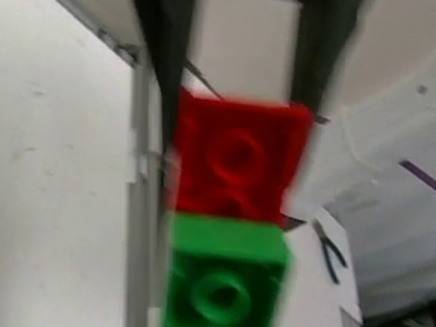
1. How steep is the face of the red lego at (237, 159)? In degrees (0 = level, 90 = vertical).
69 degrees
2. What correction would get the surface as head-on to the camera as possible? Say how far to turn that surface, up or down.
turn it up by 16 degrees
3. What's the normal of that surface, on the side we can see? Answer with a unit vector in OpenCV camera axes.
x=0.08, y=0.28, z=-0.96
